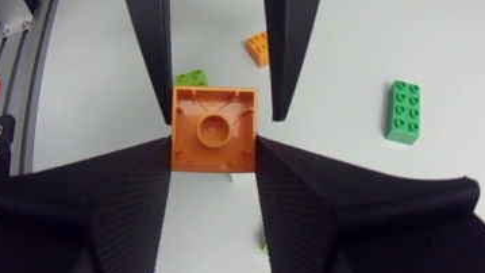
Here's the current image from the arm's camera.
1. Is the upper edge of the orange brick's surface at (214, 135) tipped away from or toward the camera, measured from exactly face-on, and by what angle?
0°
